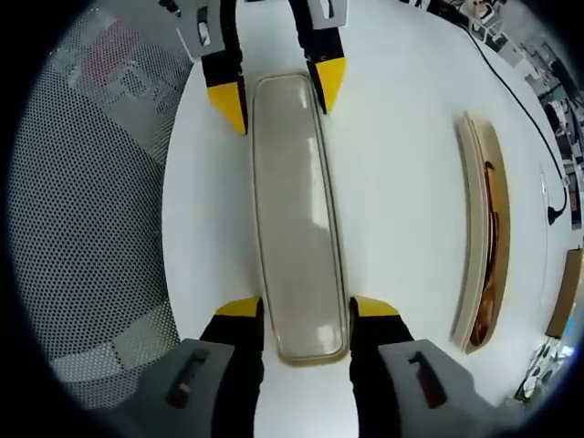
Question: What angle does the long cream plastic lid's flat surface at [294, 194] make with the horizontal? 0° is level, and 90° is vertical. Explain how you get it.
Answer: Normal (right, down, forward): [-0.06, -0.09, -0.99]
Up: [-0.06, -0.09, -0.99]
Result: 0°

